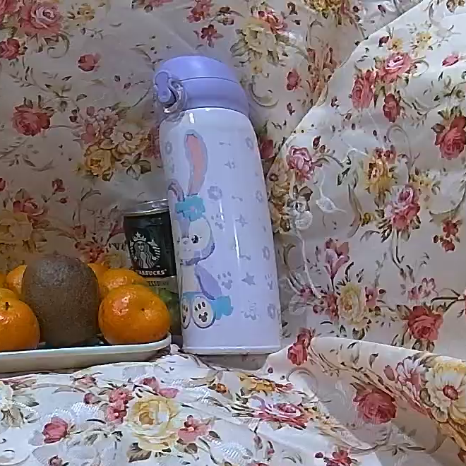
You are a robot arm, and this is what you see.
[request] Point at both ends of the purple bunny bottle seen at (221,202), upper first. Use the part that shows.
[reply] (197,55) and (229,353)
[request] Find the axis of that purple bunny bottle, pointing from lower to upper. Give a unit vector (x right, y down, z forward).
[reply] x=-0.04, y=-0.98, z=0.18
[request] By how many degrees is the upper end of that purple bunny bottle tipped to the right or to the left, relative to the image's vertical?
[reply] left by 6 degrees
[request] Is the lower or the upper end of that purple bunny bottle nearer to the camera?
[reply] lower
